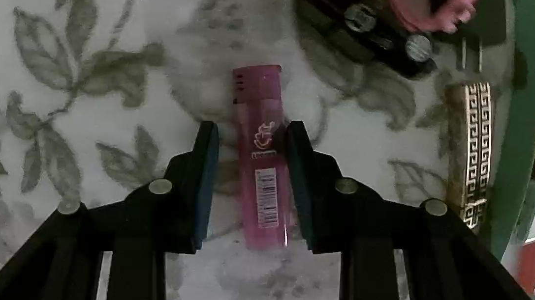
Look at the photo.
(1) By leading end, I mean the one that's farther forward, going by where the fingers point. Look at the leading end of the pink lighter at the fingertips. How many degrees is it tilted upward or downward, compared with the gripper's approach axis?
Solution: upward by 66 degrees
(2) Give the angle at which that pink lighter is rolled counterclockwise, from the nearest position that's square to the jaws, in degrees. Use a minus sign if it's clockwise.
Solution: 4
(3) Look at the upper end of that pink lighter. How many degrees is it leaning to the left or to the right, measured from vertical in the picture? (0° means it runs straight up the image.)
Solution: to the left by 3 degrees
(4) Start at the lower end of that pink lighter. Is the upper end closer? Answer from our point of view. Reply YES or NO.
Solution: YES
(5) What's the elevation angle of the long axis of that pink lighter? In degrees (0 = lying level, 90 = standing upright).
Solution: 1 degree
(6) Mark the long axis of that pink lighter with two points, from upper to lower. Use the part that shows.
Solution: (257, 65) and (268, 249)
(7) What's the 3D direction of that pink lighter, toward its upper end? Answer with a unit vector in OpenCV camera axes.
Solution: x=-0.06, y=-0.98, z=-0.18
